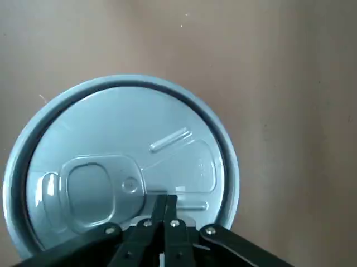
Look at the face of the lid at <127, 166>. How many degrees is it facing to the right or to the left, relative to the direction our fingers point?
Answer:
11° to the right
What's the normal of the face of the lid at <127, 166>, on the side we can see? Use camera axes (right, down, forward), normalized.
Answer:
[0.17, -0.12, -0.98]
